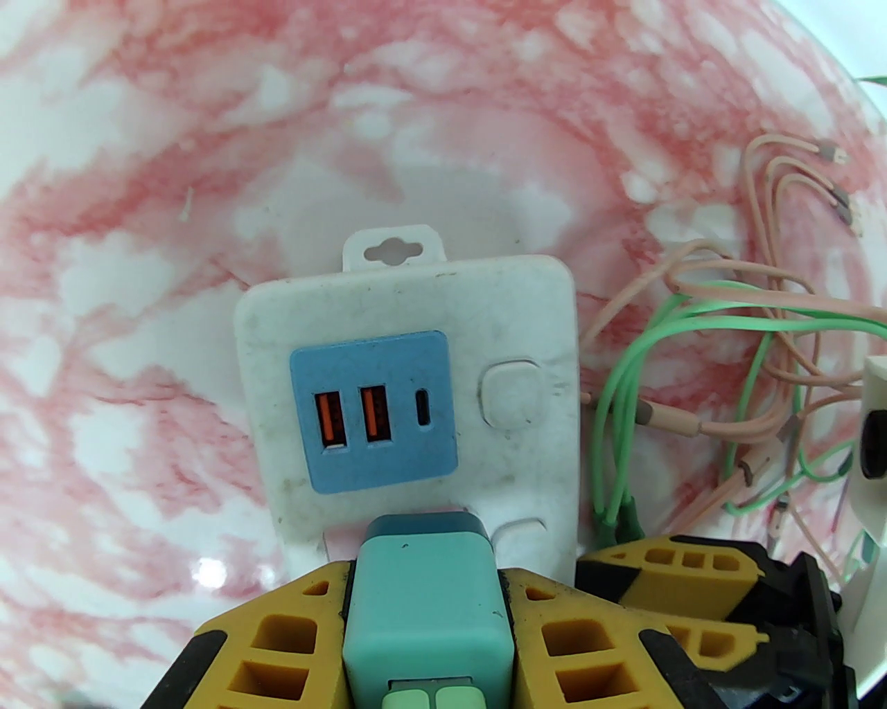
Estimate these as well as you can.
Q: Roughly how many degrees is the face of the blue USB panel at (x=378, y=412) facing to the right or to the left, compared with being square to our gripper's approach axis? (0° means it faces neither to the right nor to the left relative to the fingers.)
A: 8 degrees to the right
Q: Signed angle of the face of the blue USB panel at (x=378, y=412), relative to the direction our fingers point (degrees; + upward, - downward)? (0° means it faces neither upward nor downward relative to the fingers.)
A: 18
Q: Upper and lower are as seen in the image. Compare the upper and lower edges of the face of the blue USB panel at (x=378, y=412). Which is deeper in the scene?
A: The lower edge
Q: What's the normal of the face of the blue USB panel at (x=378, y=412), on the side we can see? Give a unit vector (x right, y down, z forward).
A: (0.21, 0.16, -0.97)
